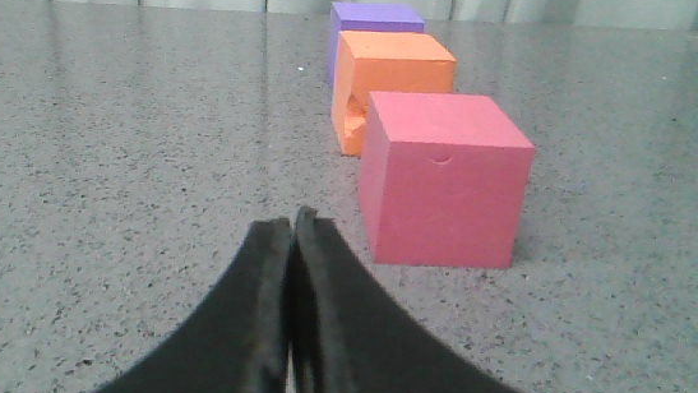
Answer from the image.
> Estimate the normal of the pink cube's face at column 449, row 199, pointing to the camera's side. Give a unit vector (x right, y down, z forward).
[0.07, 0.50, -0.86]
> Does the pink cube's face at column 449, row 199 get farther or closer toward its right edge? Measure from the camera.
farther
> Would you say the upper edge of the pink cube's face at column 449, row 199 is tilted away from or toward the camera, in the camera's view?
toward
